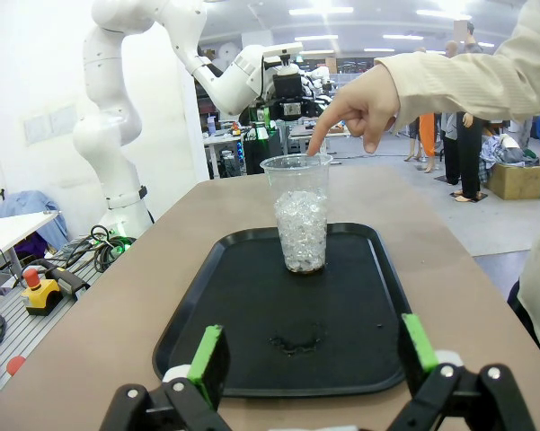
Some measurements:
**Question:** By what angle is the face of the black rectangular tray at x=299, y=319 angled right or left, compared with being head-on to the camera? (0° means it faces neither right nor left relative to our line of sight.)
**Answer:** 10° left

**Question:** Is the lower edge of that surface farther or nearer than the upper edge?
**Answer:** nearer

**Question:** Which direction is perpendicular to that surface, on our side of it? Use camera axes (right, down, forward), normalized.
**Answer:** (-0.16, -0.92, -0.36)

